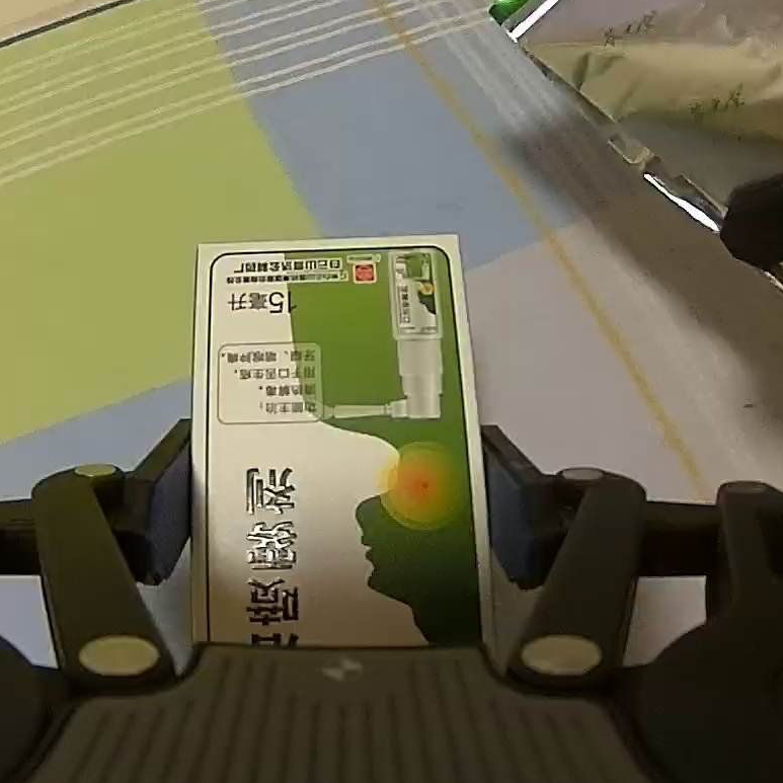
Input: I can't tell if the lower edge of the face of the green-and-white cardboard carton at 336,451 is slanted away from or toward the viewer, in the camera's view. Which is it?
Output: Toward.
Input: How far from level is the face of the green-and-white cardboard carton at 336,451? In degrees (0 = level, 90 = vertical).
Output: 2°.
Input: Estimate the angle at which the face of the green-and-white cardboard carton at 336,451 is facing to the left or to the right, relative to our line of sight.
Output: 0°.
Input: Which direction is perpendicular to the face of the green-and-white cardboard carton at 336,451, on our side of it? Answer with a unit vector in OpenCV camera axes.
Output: x=0.07, y=-0.30, z=-0.95
